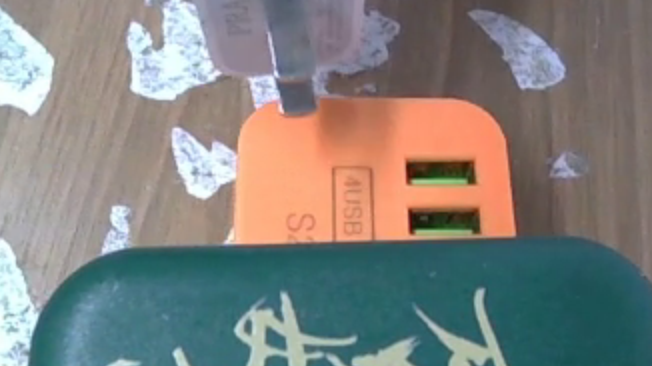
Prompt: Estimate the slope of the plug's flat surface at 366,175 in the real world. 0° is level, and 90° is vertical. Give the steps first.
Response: Normal (right, down, forward): [0.02, -0.40, -0.92]
Up: [0.04, -0.41, -0.91]
Result: 1°

